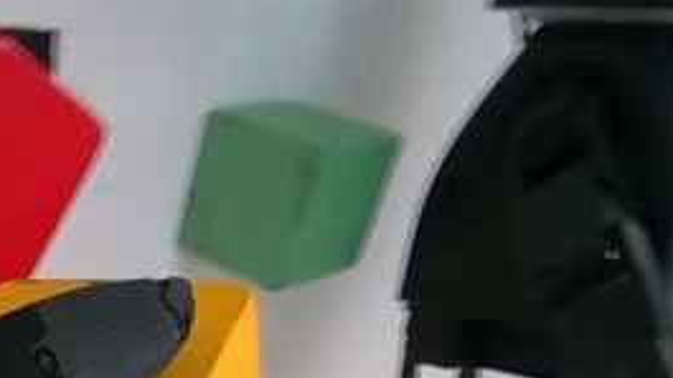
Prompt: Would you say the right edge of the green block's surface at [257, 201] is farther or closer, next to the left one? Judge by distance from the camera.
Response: Closer

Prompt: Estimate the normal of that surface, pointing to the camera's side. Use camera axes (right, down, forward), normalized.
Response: [-0.40, 0.10, -0.91]

